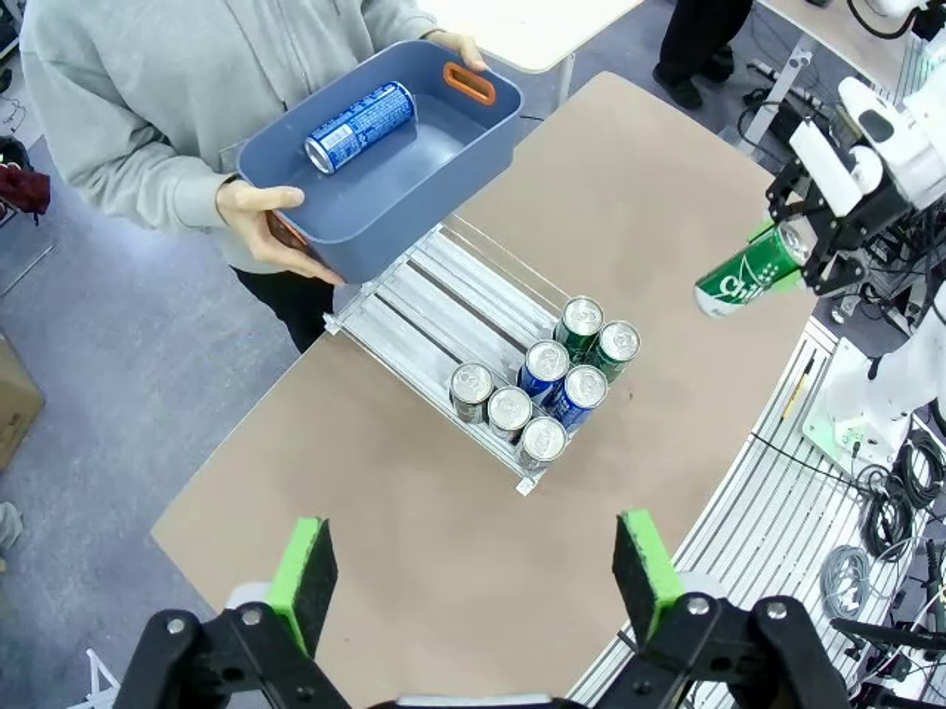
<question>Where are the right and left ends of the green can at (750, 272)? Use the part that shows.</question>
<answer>(801, 236) and (699, 308)</answer>
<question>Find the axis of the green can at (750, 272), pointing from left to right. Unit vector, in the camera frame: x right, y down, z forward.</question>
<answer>[0.37, -0.39, -0.84]</answer>
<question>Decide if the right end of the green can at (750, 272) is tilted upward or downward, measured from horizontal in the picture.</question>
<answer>Up.</answer>
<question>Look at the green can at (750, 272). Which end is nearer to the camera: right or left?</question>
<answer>Right.</answer>
